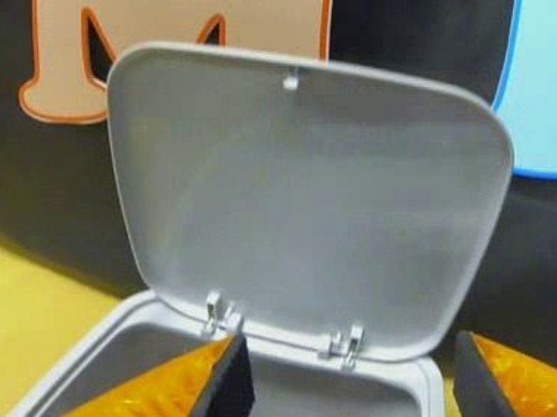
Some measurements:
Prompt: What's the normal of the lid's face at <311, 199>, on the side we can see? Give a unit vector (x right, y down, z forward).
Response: [-0.30, 0.49, -0.82]

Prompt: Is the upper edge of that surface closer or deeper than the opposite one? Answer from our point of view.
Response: Closer.

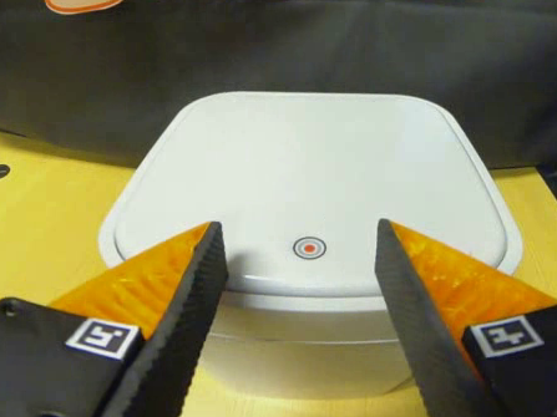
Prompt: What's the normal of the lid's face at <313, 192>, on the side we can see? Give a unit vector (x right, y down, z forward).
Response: [-0.03, -0.68, -0.73]

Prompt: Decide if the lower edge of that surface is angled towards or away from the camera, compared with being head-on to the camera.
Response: Towards the camera.

